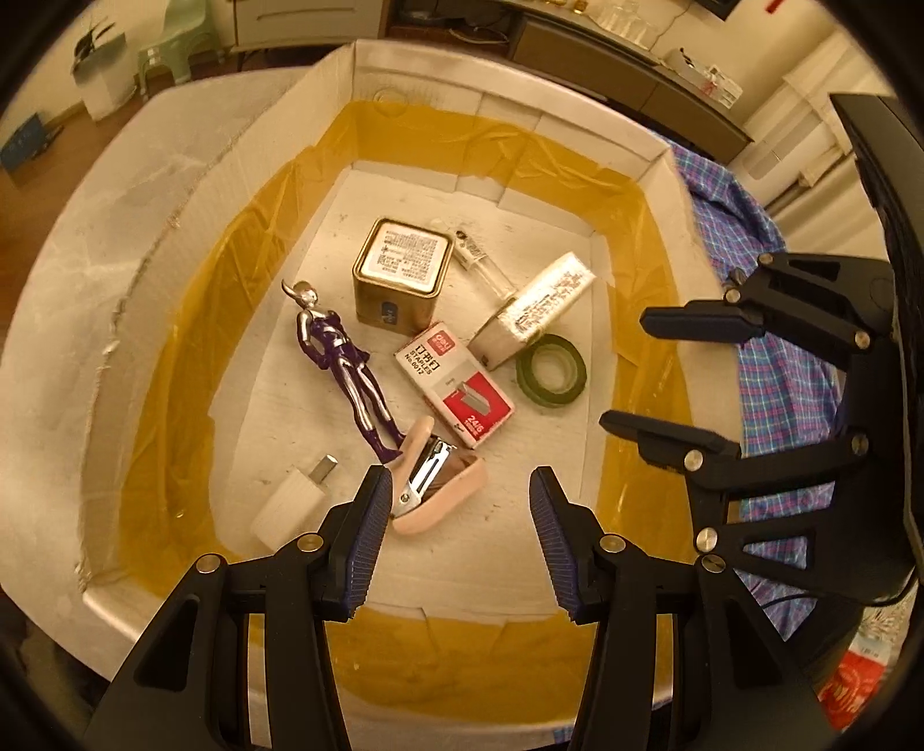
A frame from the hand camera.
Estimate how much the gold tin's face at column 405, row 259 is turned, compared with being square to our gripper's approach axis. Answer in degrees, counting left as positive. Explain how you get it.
Normal (right, down, forward): (0.21, -0.29, -0.93)
Fingers: (-0.02, -0.24, 0.97)
Result: -13

